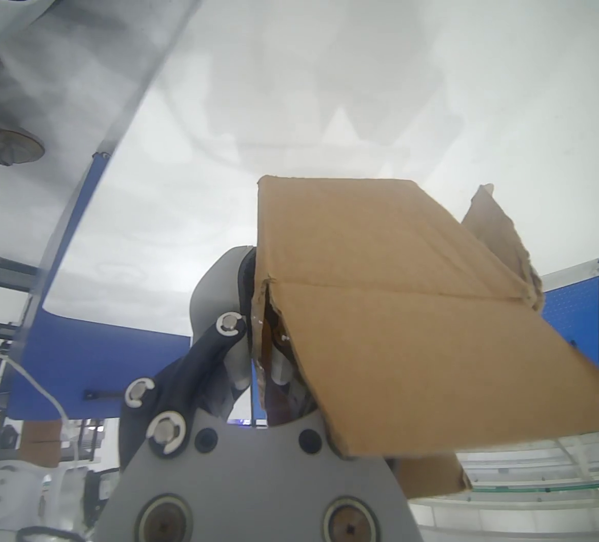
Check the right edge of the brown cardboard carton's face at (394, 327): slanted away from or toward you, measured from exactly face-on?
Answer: Away from me.
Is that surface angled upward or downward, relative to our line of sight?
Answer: Upward.
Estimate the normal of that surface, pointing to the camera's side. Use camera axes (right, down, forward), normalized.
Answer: [0.15, -0.66, -0.74]
